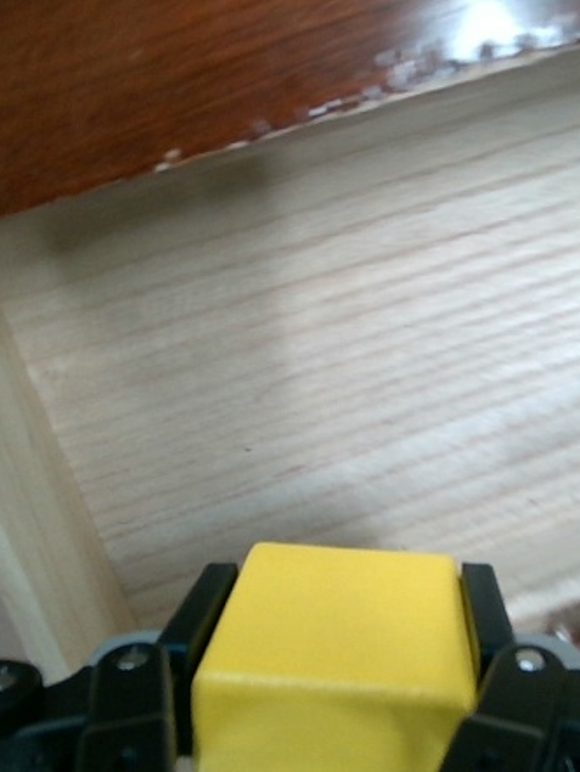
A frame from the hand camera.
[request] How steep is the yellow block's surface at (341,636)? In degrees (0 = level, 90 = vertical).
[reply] 85°.
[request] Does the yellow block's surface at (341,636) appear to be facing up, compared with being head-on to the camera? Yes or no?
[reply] Yes.
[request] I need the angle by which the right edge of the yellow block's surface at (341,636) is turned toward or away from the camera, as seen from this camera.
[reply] 1° toward.
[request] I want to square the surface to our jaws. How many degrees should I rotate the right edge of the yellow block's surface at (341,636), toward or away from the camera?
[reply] Turn it 2° toward the camera.
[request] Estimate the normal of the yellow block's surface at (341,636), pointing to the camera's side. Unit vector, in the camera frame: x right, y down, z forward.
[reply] [-0.02, -0.96, -0.26]
